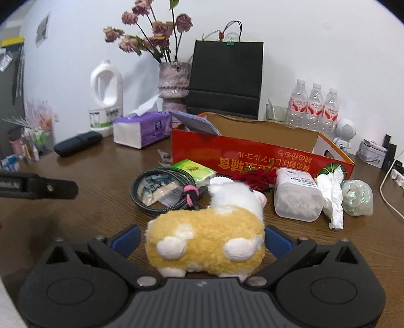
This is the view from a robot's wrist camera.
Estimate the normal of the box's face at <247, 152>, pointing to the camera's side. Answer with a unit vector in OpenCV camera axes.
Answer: [-0.27, 0.43, -0.86]
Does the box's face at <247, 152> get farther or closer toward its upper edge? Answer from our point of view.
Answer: closer
